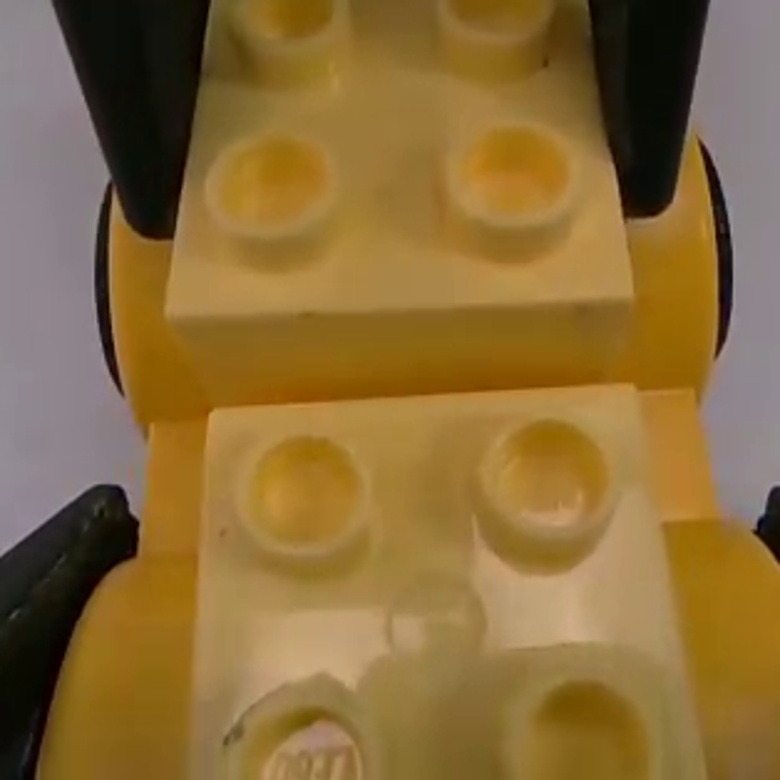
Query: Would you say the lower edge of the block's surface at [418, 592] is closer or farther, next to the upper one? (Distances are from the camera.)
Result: closer
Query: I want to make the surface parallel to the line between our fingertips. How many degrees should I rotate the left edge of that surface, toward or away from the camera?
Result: 0°
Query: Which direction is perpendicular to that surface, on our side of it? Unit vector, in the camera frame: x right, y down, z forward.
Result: [-0.04, -0.35, -0.94]
